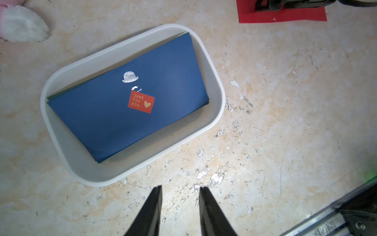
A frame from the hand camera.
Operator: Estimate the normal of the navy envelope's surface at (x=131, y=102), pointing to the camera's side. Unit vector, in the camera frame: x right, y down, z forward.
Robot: x=0.33, y=0.32, z=-0.89
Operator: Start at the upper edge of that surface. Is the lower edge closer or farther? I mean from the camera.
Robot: farther
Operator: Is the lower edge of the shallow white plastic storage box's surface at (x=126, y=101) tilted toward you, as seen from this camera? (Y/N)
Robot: N
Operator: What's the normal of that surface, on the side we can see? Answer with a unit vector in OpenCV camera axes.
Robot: x=0.33, y=0.32, z=-0.89
